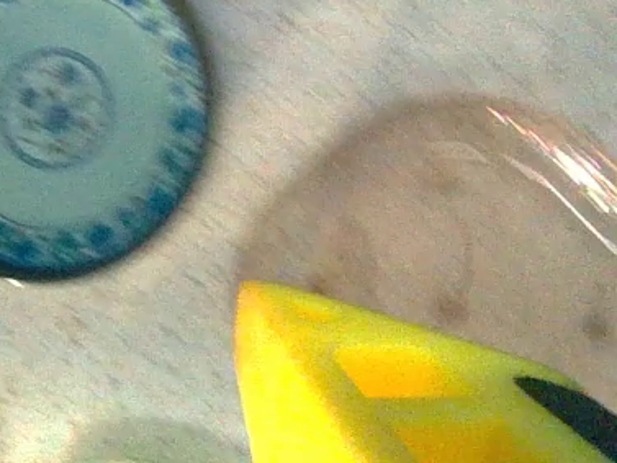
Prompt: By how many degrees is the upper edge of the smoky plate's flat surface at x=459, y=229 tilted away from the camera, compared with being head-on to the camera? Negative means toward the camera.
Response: -5

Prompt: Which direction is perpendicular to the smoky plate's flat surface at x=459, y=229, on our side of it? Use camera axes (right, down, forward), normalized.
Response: (0.01, 0.10, -0.99)

